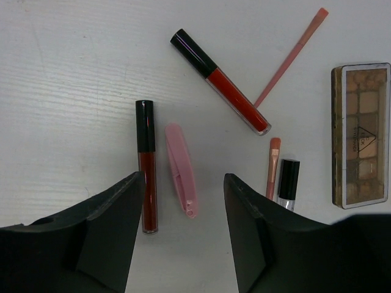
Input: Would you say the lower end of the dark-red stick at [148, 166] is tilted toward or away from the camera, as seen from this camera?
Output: away from the camera
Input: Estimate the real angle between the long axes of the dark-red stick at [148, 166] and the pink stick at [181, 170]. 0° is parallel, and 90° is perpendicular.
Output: 10°
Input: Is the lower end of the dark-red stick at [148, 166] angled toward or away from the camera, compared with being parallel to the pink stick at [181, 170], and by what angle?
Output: away from the camera by 3°
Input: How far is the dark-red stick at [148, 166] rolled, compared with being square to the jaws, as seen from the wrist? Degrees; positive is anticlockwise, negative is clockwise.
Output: 3
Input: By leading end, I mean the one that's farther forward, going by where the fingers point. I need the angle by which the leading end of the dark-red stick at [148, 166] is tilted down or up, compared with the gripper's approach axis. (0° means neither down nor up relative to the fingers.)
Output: up by 49°
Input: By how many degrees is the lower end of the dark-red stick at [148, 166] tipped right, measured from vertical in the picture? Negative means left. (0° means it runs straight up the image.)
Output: 4
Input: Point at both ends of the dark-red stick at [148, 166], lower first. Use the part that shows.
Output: [153, 234] and [143, 100]
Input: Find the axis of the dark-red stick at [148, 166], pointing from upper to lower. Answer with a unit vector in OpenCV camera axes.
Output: x=0.04, y=0.99, z=0.15
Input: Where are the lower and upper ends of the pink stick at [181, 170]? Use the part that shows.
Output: [192, 218] and [170, 123]
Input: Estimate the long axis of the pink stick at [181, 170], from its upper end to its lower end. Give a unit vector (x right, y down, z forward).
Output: x=0.21, y=0.97, z=0.13
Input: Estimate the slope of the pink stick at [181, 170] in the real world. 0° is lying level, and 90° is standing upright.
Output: 1°
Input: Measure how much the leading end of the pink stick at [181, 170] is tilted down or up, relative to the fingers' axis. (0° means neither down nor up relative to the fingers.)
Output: up by 48°
